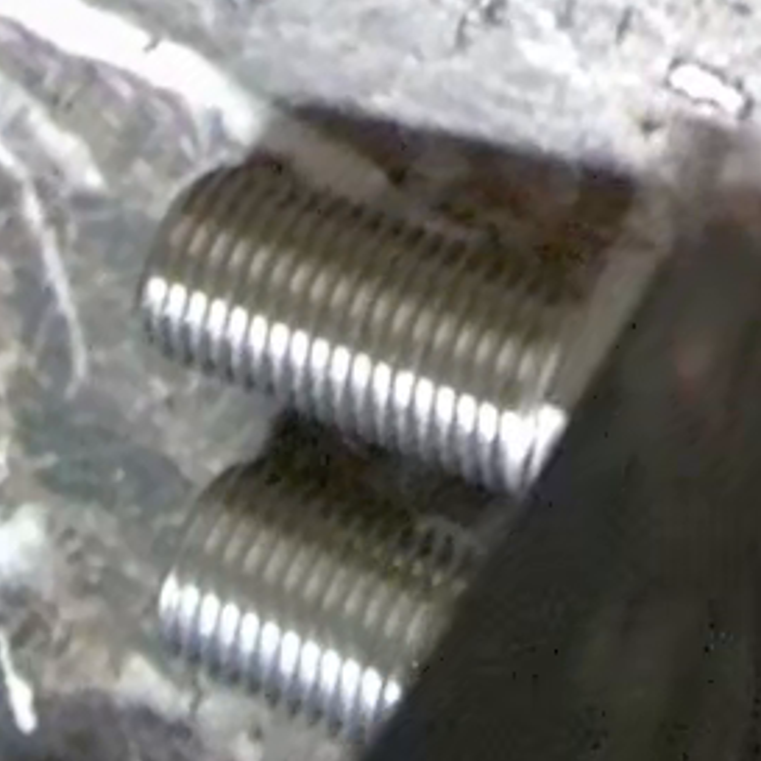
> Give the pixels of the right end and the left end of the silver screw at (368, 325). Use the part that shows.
(570, 420) and (162, 228)
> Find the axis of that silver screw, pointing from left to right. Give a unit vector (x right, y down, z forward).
[0.85, 0.41, -0.32]
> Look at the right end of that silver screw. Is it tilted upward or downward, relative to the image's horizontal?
down
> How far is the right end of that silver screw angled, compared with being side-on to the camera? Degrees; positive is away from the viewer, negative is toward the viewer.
-20
